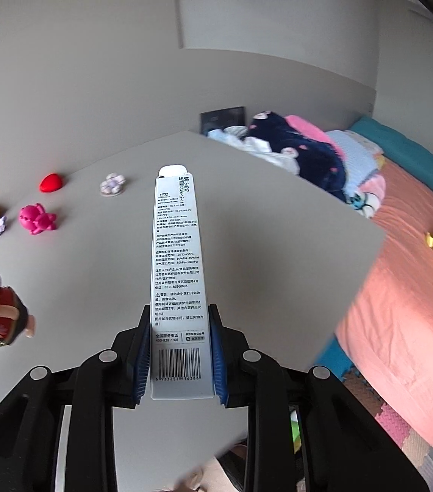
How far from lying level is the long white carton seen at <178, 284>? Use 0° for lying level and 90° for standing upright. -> 9°
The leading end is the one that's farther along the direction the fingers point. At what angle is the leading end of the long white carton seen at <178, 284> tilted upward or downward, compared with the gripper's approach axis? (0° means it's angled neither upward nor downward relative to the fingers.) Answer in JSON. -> {"direction": "up", "degrees": 43}
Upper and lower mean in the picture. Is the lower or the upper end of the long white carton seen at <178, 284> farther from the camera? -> upper
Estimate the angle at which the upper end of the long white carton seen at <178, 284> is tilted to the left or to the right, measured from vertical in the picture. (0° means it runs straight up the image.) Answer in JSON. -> {"direction": "left", "degrees": 1}
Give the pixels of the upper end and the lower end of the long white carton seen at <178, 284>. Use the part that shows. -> <176, 168> and <180, 400>
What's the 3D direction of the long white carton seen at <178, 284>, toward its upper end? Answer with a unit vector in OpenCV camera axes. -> (-0.11, -0.82, 0.56)
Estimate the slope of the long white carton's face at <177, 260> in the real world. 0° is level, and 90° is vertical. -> 7°
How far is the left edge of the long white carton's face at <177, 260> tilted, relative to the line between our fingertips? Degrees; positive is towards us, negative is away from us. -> -5
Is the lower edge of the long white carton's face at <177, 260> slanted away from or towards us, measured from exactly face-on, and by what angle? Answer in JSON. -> {"direction": "towards", "degrees": 33}
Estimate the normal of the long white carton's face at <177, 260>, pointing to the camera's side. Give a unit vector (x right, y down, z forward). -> (0.04, -0.59, -0.81)
